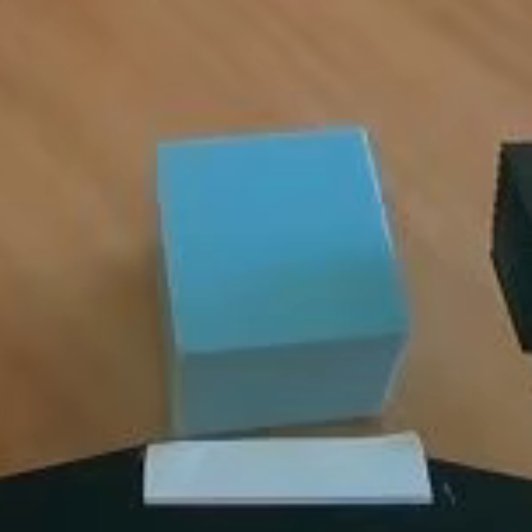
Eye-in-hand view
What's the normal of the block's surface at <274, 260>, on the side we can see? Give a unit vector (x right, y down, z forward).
(0.07, -0.41, -0.91)

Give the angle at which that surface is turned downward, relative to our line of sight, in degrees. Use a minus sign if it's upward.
-25

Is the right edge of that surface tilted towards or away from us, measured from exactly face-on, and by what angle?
Away by 4°

